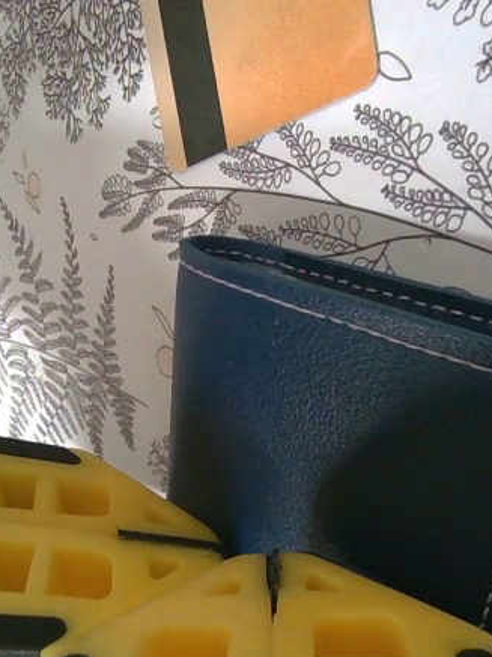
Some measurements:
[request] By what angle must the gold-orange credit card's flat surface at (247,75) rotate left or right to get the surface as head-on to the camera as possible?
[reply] Turn it 45° right.
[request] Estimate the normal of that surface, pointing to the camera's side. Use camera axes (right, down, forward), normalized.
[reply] (-0.70, 0.14, -0.70)
